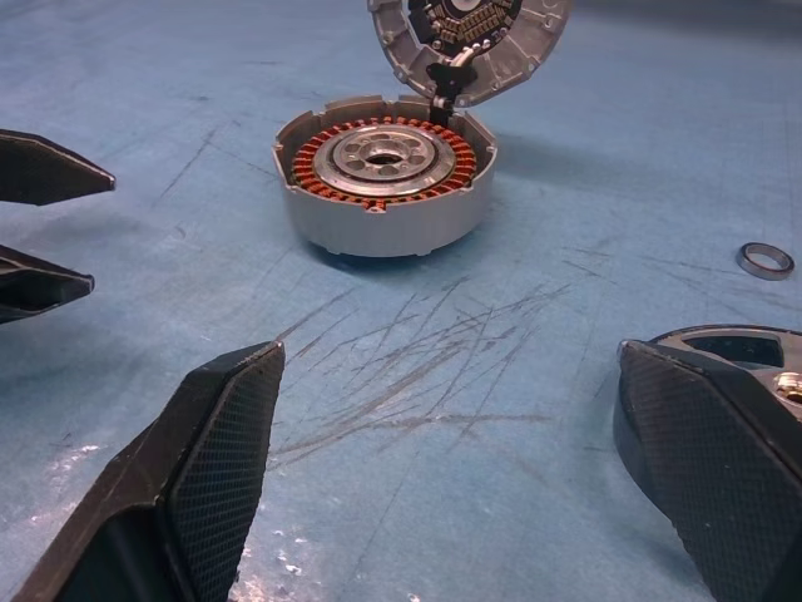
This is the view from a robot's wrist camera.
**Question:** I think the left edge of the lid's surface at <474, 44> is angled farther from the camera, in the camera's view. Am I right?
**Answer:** yes

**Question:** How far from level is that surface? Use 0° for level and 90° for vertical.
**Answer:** 69°

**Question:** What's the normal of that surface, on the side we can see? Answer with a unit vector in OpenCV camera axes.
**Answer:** [-0.32, 0.42, -0.85]

